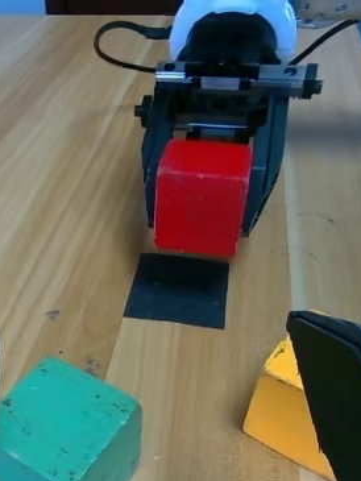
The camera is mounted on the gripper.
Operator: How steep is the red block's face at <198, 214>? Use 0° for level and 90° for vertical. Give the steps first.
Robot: Normal (right, down, forward): (-0.15, 0.46, -0.87)
Up: (0.07, -0.82, -0.56)
Result: 84°
